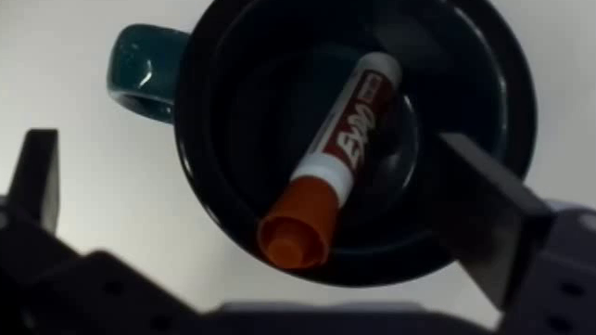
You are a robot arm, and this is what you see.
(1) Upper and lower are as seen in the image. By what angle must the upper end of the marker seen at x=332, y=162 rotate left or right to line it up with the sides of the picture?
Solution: turn it 26° left
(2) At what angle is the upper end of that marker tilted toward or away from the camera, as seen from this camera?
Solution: 48° away from the camera
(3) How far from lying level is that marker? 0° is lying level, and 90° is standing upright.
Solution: 38°
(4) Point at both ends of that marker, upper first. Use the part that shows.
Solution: x=385, y=53 and x=280, y=270
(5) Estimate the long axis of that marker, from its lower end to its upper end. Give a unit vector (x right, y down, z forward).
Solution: [0.33, -0.63, 0.70]
